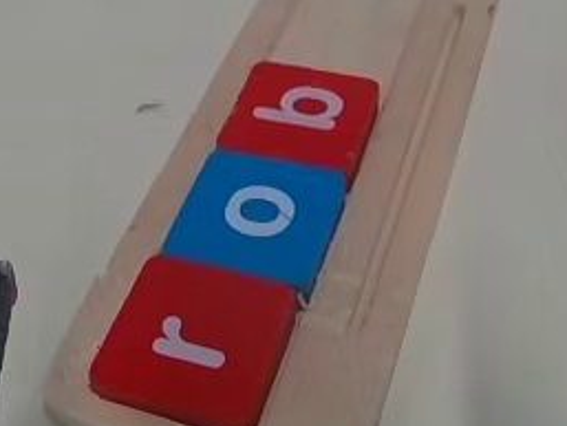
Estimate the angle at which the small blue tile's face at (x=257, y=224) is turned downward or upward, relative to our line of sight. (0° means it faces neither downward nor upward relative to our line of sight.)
41 degrees up
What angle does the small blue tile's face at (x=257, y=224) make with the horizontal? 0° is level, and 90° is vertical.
3 degrees
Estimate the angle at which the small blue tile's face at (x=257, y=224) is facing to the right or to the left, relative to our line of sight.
0 degrees
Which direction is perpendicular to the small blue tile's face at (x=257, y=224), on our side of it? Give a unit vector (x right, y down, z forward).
x=0.02, y=-0.67, z=-0.74
